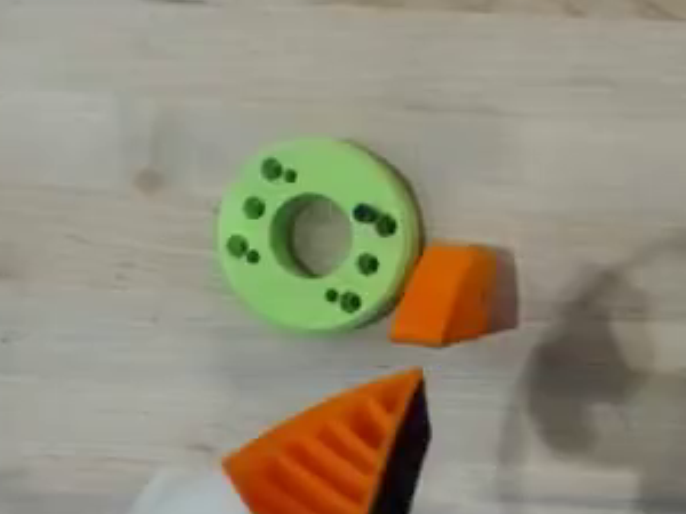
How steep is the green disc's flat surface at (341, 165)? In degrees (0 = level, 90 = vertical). 0 deg
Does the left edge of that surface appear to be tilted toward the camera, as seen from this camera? no
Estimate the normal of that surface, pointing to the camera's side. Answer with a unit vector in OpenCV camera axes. x=-0.35, y=-0.04, z=-0.94
